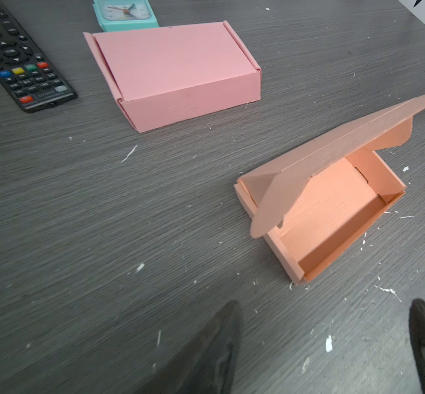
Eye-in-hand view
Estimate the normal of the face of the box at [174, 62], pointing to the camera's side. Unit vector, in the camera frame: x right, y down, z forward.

(-0.15, -0.44, -0.89)

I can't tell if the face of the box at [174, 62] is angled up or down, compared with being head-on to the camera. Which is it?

Up

